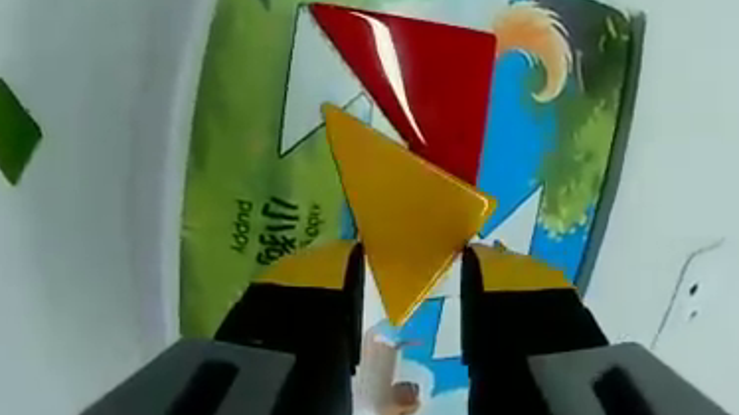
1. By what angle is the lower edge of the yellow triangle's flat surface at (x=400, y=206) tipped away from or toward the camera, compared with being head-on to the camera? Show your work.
Normal (right, down, forward): (-0.02, 0.26, -0.97)
Result: 15 degrees away from the camera
